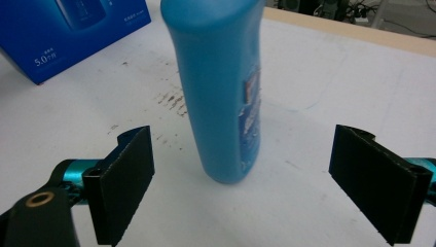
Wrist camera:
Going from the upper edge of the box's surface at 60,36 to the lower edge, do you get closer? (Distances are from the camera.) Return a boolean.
False

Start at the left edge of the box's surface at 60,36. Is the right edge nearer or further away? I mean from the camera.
Further away

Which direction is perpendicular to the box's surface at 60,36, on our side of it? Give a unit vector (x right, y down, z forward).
(0.78, 0.44, -0.45)

